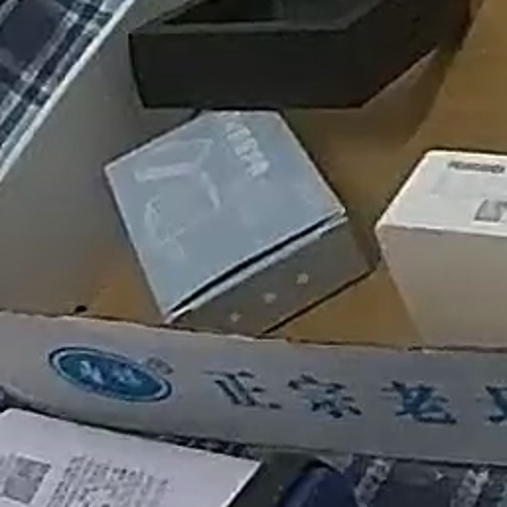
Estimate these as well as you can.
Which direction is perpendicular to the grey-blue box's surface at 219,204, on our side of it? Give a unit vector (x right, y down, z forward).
x=-0.40, y=-0.68, z=-0.62
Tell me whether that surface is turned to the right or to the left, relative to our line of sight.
left
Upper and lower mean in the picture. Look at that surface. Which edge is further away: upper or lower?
upper
